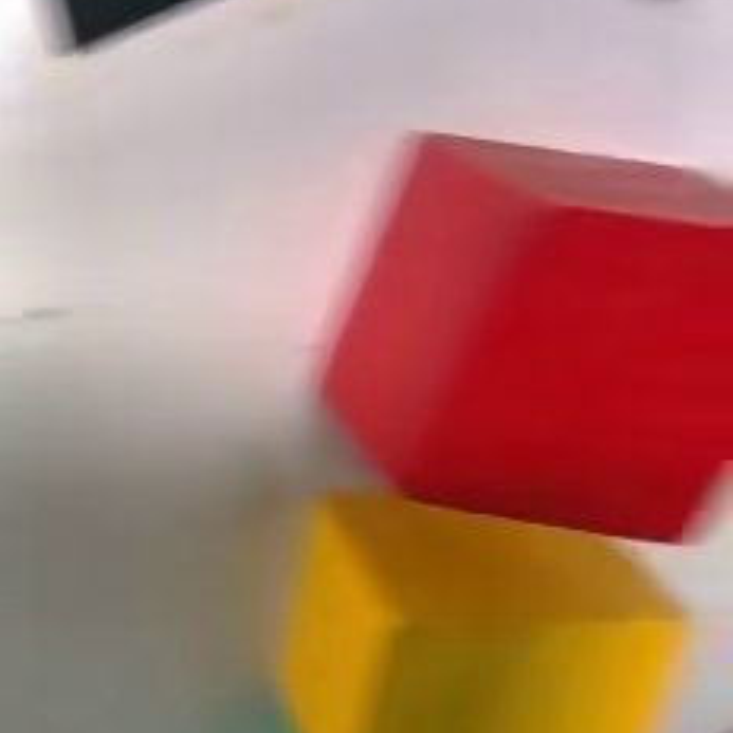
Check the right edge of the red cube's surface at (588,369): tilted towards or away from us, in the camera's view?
Away
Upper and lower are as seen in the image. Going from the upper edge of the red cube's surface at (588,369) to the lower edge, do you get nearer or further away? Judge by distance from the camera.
Further away
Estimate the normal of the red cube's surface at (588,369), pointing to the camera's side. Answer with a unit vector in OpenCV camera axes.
[0.24, 0.41, -0.88]
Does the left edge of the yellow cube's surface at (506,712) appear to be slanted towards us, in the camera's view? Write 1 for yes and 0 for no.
1
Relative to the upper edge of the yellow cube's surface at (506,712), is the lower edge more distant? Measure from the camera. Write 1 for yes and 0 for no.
1
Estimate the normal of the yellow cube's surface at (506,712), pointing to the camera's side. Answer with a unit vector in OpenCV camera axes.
[0.29, 0.35, -0.89]
